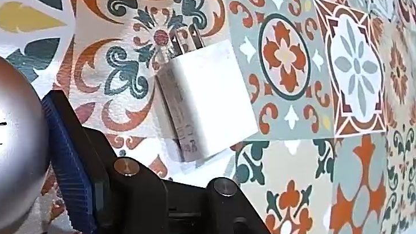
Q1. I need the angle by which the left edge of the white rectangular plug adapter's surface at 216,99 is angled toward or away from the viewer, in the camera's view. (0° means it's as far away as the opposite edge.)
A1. toward by 33°

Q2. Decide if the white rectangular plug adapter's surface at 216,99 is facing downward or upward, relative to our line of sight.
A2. up

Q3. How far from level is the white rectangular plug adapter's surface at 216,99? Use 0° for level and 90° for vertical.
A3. 3°

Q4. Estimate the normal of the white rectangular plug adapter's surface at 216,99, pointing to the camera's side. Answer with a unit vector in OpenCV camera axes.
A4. (0.51, -0.16, -0.84)

